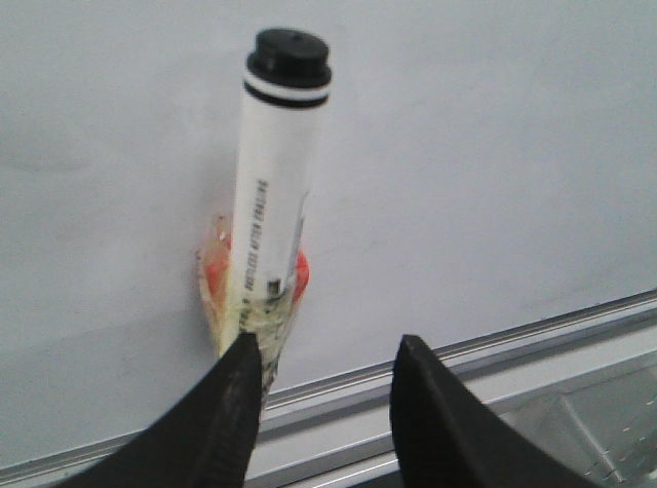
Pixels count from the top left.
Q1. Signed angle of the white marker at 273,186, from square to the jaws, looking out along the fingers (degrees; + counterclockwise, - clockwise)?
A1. -8

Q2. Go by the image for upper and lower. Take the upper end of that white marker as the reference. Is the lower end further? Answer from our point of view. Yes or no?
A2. Yes.

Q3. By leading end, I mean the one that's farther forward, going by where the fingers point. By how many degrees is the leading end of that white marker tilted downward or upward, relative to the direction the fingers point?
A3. Down by 75°.

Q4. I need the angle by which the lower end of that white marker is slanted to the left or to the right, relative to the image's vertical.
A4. Left by 8°.

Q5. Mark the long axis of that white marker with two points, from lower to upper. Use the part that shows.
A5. 253,336 and 293,30

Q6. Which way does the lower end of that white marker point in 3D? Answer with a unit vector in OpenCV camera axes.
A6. [-0.18, 0.78, 0.60]

